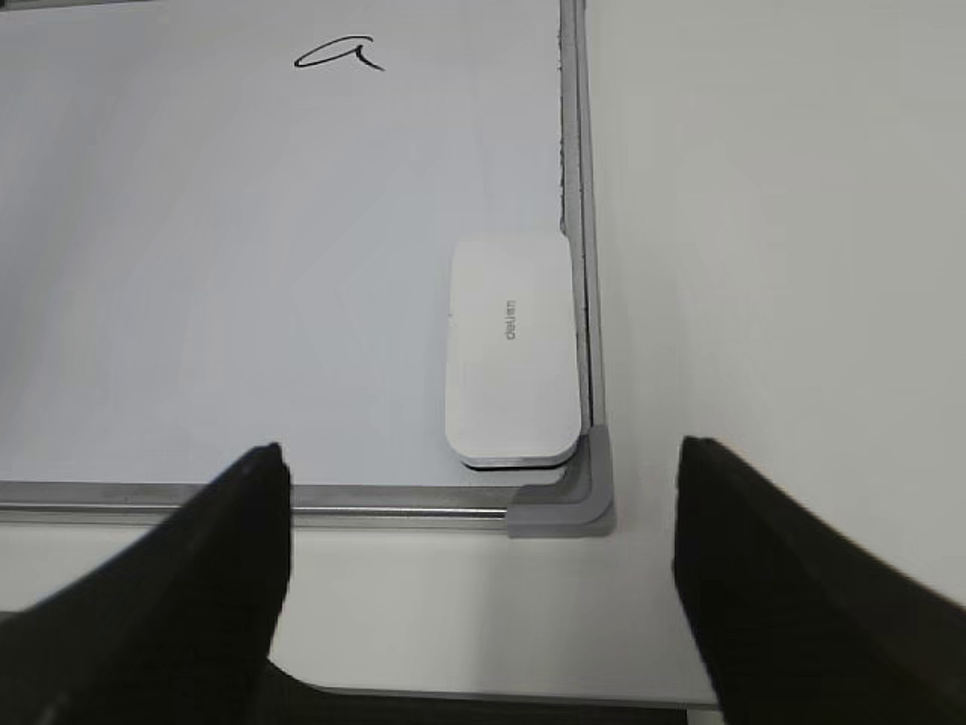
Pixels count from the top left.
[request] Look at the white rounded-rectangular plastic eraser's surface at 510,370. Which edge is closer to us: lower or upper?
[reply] lower
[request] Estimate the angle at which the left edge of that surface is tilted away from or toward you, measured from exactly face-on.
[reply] away by 4 degrees
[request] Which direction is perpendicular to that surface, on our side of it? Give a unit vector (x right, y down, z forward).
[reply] x=-0.09, y=-0.56, z=-0.82
